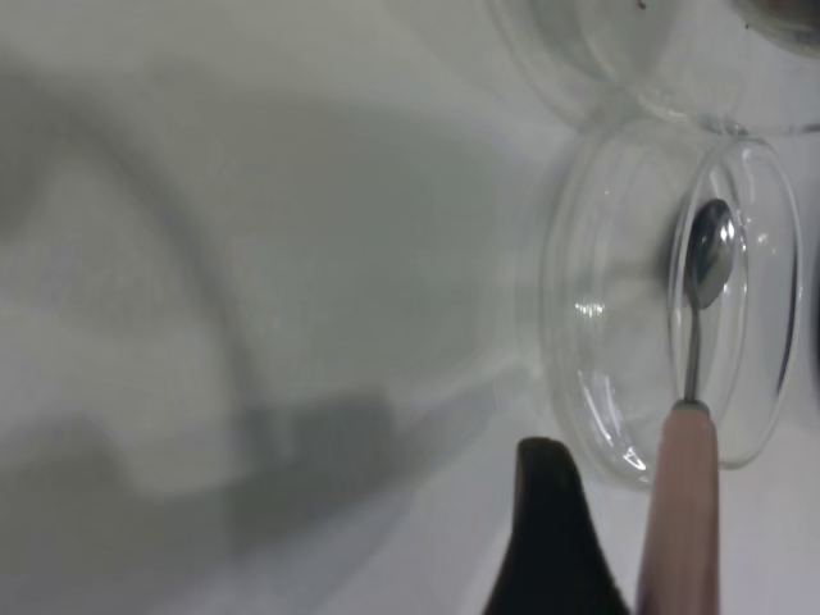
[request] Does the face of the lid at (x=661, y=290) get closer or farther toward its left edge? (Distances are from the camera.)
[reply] closer
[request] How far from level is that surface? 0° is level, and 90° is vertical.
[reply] 1 degree
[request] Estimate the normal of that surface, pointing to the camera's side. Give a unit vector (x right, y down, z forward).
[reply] [0.72, 0.08, -0.69]
